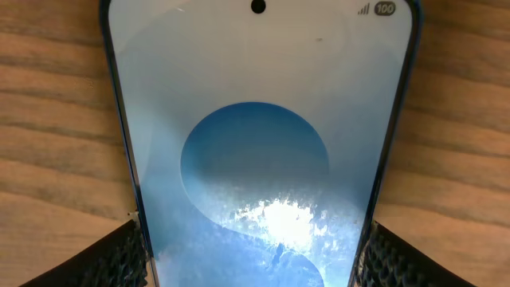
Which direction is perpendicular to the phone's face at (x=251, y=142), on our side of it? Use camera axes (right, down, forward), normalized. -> [-0.03, 0.40, -0.92]
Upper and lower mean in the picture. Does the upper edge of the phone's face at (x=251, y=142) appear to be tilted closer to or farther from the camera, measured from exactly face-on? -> Closer to the camera
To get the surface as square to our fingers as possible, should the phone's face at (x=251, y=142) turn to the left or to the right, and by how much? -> Turn it 1 degree to the right
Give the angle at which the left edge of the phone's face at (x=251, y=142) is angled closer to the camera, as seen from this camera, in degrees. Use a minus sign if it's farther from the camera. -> -3
